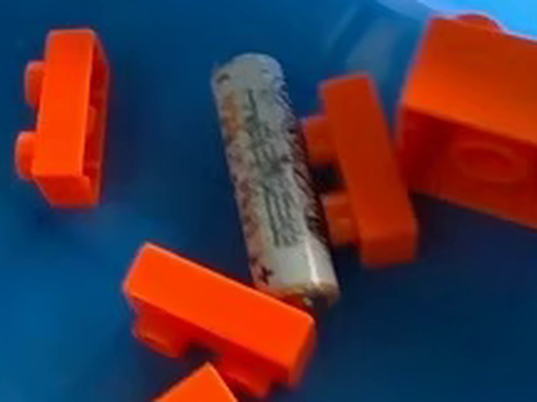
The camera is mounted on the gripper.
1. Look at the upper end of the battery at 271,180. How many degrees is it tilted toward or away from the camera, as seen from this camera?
24 degrees away from the camera
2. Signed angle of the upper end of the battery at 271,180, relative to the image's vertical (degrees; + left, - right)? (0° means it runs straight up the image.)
15
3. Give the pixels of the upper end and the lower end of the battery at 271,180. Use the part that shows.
238,56 and 306,309
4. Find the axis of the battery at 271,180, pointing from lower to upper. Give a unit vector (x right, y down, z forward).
x=-0.23, y=-0.89, z=0.38
